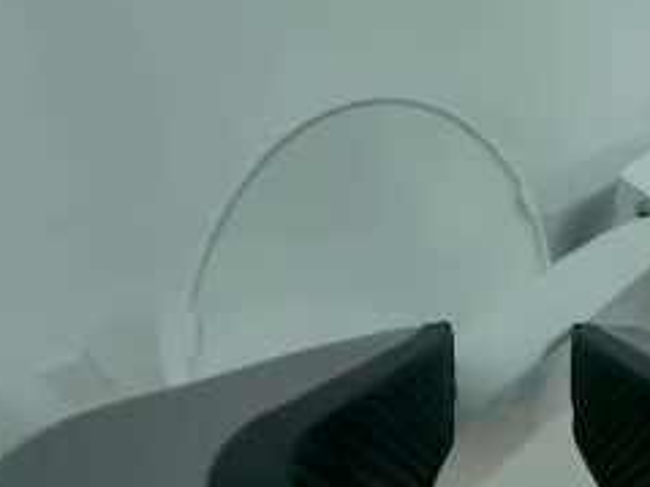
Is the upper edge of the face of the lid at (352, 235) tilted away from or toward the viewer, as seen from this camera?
toward the viewer

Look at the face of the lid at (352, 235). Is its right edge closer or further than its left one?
further

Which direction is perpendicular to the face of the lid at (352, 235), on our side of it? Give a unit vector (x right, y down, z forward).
(0.31, 0.45, -0.84)

